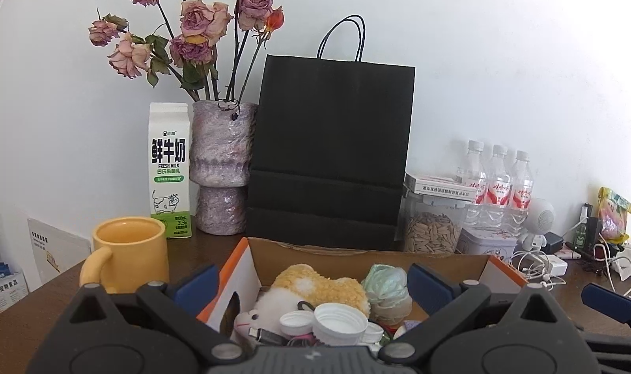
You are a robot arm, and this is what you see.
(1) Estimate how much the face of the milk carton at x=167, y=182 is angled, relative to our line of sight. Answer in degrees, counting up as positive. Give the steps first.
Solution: Normal (right, down, forward): [0.53, 0.20, -0.82]
Result: -11
